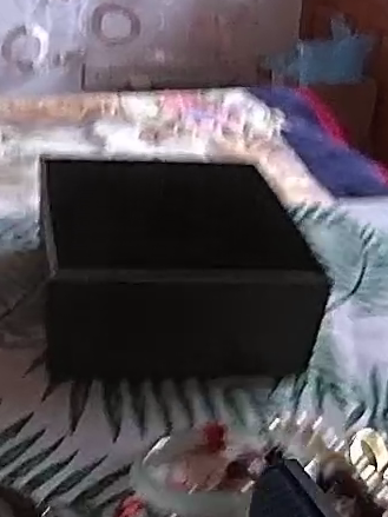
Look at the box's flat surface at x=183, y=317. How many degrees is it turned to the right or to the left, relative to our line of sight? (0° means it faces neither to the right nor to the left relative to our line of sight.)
Right by 14°
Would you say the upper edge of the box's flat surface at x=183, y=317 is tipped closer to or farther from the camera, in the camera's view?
Closer
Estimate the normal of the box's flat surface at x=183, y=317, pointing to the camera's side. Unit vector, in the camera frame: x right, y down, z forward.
x=0.21, y=0.52, z=-0.83
